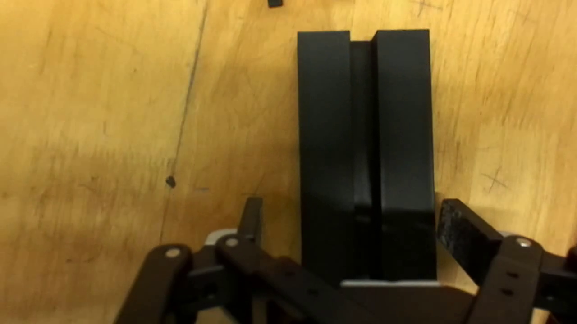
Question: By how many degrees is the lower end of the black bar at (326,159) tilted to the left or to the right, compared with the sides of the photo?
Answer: To the right by 1°.

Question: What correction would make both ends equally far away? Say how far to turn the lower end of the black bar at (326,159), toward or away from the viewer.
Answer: Turn it away from the viewer by 3°.

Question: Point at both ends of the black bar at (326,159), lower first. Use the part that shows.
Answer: (329,285) and (324,31)

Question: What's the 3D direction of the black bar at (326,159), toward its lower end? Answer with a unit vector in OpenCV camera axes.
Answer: (0.02, 1.00, -0.03)

